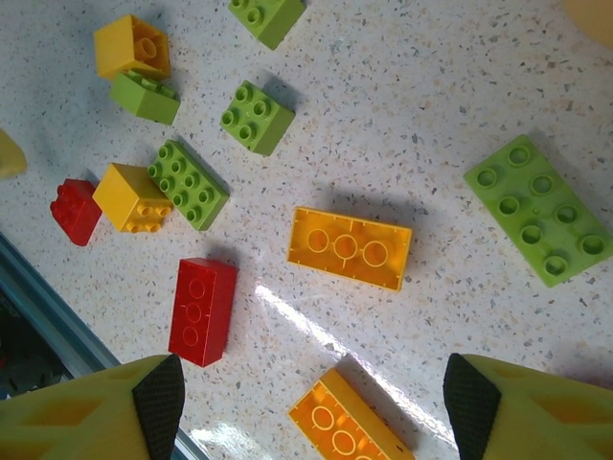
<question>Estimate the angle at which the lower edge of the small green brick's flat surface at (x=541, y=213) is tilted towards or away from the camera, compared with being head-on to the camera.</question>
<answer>Towards the camera by 3 deg</answer>
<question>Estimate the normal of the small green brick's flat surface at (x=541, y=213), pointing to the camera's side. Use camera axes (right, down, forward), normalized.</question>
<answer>x=-0.45, y=-0.01, z=-0.89</answer>
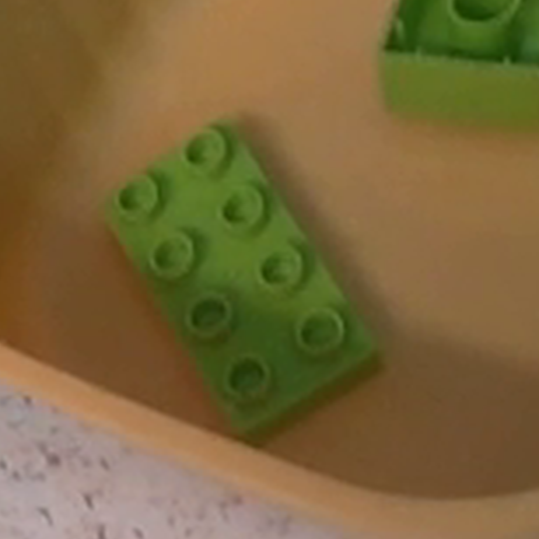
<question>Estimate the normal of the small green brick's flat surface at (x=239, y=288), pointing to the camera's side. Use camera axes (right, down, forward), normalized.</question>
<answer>x=-0.17, y=-0.43, z=-0.89</answer>
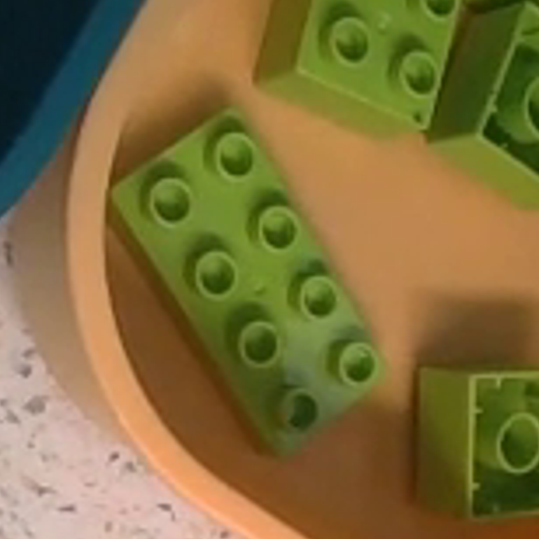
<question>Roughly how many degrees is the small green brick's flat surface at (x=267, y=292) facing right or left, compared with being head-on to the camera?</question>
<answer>Right by 25 deg</answer>
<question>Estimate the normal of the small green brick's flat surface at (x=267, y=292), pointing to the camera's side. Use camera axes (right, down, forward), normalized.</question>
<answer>x=0.43, y=-0.02, z=-0.90</answer>
